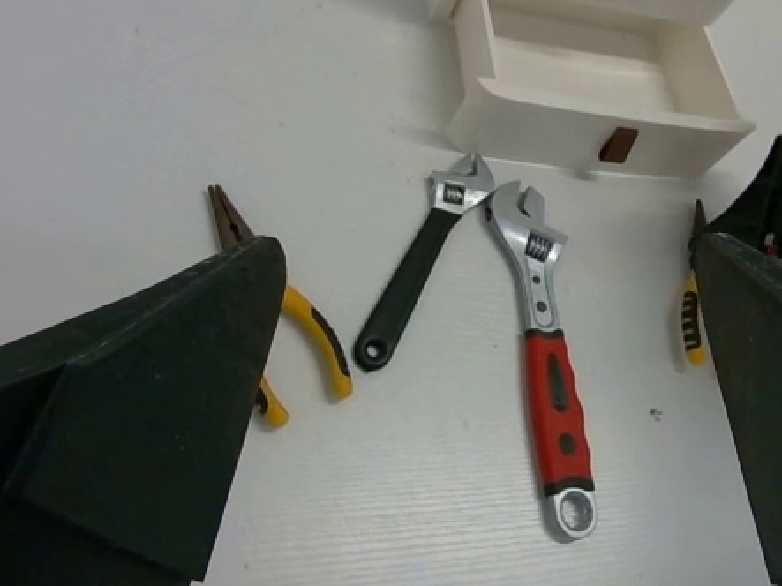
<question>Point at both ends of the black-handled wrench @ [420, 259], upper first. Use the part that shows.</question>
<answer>[474, 153] and [362, 369]</answer>
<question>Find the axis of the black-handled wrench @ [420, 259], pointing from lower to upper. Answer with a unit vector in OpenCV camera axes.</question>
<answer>x=0.41, y=-0.79, z=0.45</answer>
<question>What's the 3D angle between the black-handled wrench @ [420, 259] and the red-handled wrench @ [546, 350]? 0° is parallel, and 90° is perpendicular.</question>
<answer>28°</answer>
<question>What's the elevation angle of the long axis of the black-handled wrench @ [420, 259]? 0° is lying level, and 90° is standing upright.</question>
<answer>0°</answer>
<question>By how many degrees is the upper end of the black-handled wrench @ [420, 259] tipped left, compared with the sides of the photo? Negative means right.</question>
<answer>-27</answer>
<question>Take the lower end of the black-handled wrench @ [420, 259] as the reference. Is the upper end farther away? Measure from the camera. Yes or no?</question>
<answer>yes</answer>
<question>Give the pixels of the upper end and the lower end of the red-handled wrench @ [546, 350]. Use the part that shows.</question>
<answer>[519, 181] and [576, 539]</answer>
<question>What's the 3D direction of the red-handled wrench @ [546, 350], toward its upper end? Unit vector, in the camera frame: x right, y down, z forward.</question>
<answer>x=-0.05, y=-0.92, z=0.39</answer>
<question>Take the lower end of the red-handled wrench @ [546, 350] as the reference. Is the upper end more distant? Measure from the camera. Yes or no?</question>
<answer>yes</answer>
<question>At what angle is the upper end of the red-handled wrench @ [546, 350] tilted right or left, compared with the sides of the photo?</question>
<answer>left by 9°</answer>
